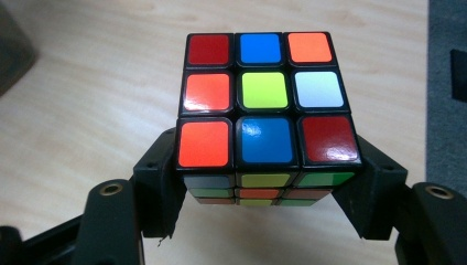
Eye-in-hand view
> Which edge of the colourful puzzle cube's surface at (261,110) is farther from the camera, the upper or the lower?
upper
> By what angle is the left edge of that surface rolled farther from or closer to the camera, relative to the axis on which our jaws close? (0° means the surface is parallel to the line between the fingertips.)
1° farther
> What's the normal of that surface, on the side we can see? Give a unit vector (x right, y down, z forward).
x=-0.01, y=-0.40, z=-0.92
